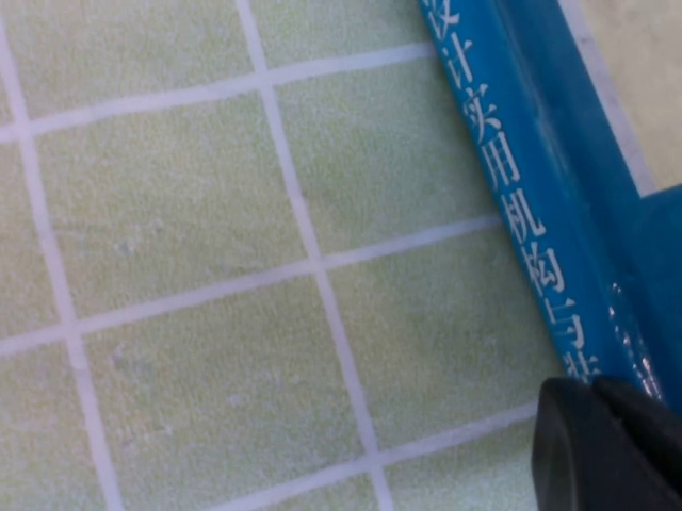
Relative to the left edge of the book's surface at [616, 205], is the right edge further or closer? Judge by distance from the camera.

Closer

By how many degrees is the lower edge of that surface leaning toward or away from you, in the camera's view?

Away by 5 degrees

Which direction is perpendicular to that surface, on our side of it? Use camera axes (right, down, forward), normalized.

[-0.78, 0.13, -0.61]

